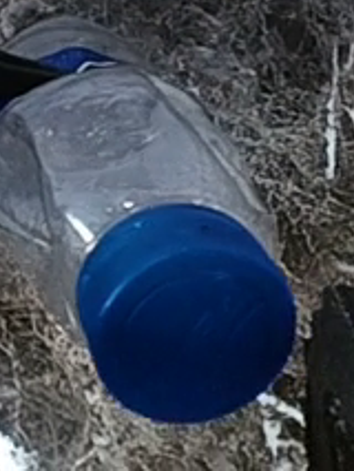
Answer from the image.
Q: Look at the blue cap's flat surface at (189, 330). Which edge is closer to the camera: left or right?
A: the left edge
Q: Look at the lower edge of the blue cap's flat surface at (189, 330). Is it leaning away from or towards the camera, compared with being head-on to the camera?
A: away from the camera
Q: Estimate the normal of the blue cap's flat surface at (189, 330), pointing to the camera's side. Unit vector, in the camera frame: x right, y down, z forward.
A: [0.22, 0.35, -0.91]
